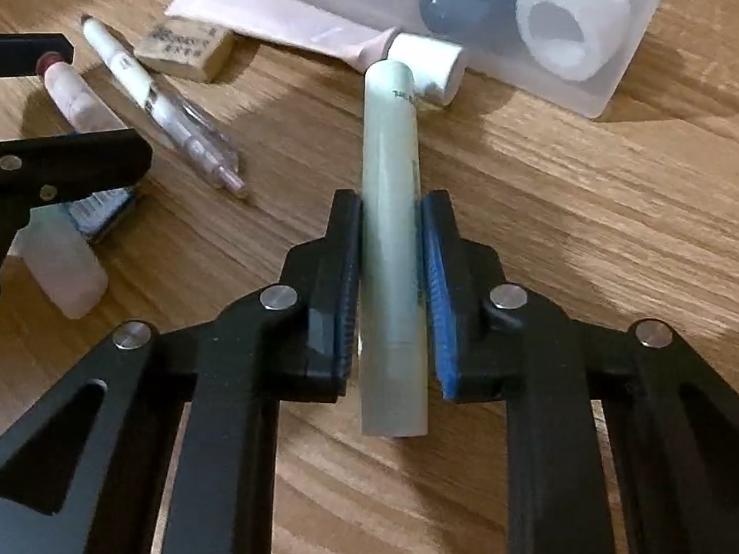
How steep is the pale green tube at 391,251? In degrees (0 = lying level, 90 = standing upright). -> 7 degrees
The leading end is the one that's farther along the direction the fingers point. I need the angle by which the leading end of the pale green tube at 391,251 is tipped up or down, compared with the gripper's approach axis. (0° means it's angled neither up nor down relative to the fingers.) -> up by 41 degrees
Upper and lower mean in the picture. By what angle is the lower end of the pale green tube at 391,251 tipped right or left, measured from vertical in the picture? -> right by 1 degree
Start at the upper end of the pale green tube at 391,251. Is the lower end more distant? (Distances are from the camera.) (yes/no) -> no
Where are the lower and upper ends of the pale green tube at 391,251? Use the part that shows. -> 394,438 and 388,60
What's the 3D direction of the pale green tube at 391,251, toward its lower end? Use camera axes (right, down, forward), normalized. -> x=0.00, y=0.98, z=-0.19
